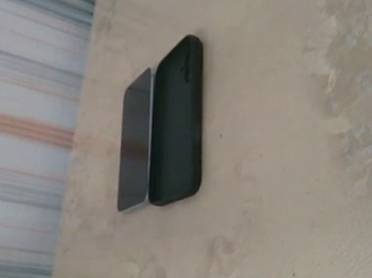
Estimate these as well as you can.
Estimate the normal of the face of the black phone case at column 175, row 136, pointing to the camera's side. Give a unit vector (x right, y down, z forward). (-0.84, -0.24, -0.49)
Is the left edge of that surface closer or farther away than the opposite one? Farther away
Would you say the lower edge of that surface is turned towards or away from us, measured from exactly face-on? Towards
